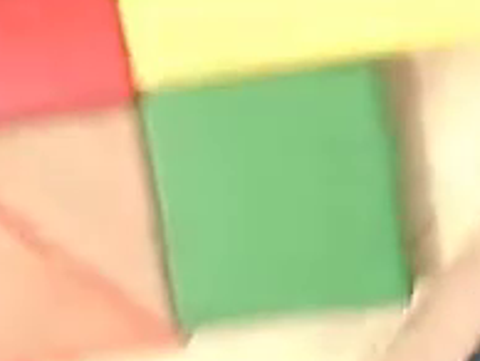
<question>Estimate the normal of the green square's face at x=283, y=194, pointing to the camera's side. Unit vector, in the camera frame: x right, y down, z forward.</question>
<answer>(-0.17, 0.15, -0.97)</answer>
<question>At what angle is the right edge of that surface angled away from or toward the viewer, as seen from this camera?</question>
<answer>8° toward</answer>
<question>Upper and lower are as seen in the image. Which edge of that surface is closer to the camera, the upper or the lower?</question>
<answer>Upper</answer>
